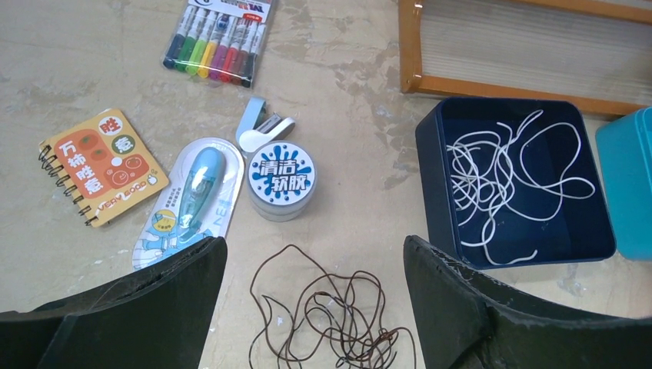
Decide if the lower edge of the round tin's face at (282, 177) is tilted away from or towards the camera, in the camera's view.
Towards
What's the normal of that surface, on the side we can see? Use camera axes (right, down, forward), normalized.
x=0.14, y=-0.26, z=-0.95
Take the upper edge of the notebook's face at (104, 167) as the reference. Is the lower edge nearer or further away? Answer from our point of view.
Nearer
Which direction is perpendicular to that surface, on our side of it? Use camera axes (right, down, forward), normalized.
x=0.17, y=-0.29, z=-0.94
